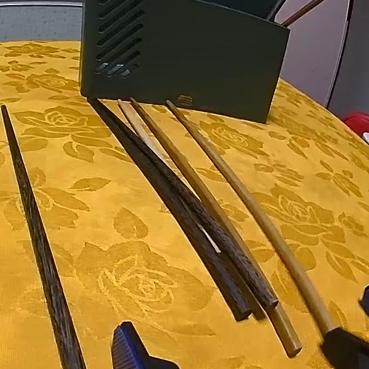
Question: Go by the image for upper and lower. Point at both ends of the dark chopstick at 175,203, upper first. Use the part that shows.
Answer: 91,97 and 246,318

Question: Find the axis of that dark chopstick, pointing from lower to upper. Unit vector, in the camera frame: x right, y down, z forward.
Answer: x=-0.46, y=-0.56, z=0.69

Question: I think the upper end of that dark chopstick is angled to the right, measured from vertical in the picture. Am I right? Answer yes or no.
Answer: no

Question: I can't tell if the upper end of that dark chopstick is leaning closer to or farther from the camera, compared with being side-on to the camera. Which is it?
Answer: farther from the camera

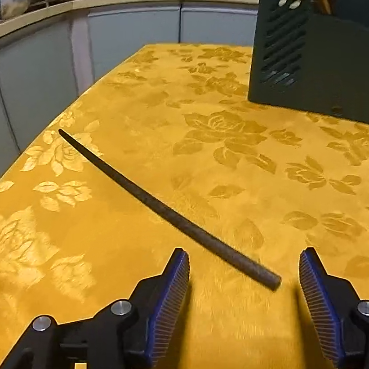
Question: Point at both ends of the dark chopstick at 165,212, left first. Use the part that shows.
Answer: 58,130 and 279,285

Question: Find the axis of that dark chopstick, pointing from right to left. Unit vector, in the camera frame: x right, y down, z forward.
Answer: x=-0.72, y=-0.42, z=0.55

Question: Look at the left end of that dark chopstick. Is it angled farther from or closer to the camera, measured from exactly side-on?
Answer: farther from the camera

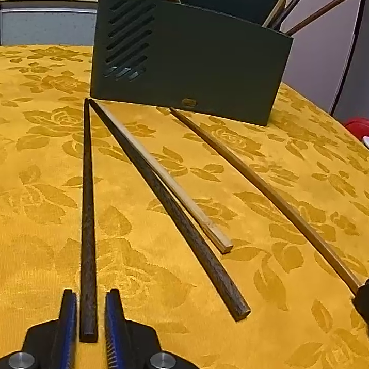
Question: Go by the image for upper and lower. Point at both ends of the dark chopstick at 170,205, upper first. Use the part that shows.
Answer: 88,98 and 244,318

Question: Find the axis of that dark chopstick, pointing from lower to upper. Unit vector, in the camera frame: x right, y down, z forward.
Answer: x=-0.48, y=-0.57, z=0.67

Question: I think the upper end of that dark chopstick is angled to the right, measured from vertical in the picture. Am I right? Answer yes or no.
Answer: no

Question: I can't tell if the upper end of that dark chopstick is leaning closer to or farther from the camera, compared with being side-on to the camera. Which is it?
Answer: farther from the camera

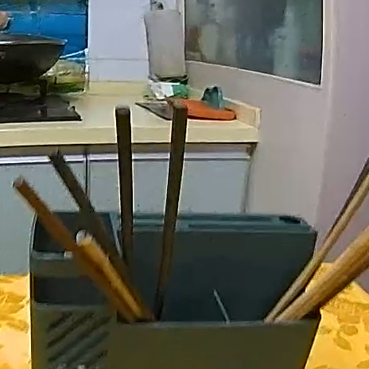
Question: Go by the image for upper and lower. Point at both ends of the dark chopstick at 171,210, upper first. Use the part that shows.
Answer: 181,99 and 156,320

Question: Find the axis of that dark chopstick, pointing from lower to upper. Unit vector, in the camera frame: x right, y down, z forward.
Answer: x=0.11, y=-0.86, z=-0.50

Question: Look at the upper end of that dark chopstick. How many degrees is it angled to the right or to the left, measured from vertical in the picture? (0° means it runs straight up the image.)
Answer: to the right by 6°

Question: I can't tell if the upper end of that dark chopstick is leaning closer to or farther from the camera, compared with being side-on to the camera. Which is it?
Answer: closer to the camera

